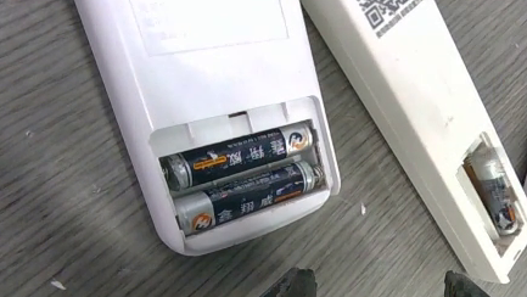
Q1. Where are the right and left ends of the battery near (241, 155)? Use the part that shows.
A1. (312, 135) and (165, 177)

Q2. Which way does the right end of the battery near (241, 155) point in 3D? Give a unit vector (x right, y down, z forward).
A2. (0.86, -0.26, 0.43)

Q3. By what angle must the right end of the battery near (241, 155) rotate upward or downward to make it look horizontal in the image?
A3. Turn it downward by 16°.

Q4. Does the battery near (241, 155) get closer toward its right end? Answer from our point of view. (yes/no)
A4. No.

